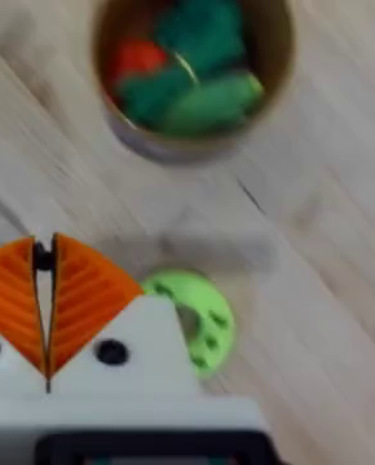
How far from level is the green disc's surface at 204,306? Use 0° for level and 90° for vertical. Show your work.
Normal (right, down, forward): [0.19, -0.03, -0.98]
Up: [0.19, 0.00, -0.98]
Result: 2 degrees
